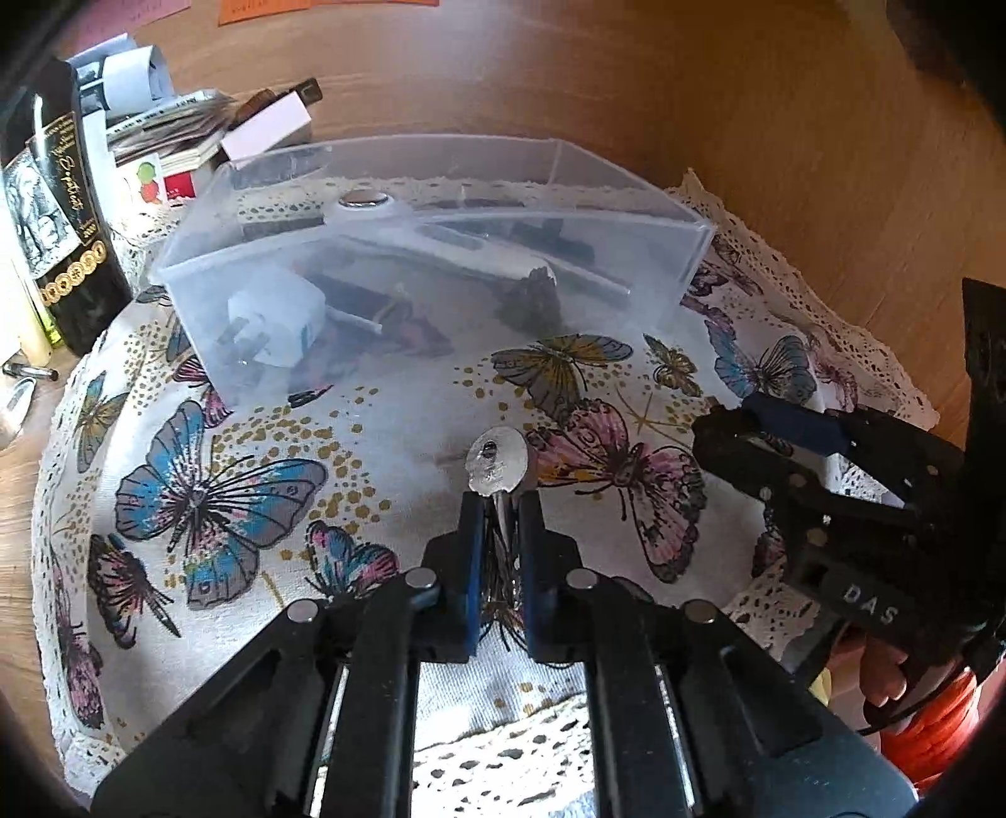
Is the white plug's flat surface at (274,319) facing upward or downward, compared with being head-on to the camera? downward
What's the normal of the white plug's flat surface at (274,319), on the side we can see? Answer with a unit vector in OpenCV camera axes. [0.41, 0.80, -0.44]
